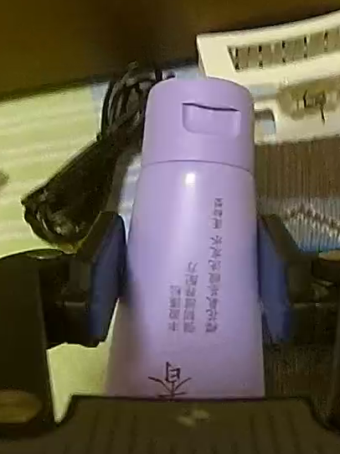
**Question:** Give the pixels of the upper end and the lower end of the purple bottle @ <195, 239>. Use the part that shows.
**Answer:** <201, 76> and <189, 401>

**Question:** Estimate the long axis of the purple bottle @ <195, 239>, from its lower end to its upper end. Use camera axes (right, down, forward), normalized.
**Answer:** (0.05, -0.95, 0.31)

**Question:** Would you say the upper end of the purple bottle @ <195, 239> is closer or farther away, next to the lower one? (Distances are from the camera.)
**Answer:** Farther away

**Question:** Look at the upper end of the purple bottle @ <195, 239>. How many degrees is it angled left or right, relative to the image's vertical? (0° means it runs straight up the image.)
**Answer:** Right by 2 degrees

